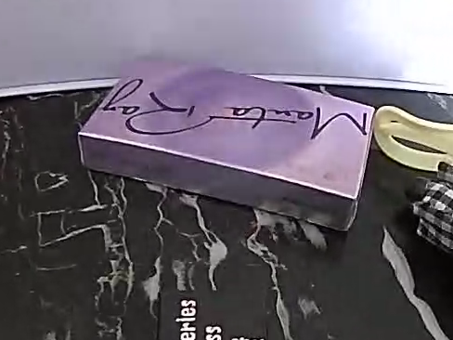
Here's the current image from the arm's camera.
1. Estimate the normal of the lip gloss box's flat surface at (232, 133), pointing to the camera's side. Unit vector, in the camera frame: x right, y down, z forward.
[0.05, -0.72, -0.69]
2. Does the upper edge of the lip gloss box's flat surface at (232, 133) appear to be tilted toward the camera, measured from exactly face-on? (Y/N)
N
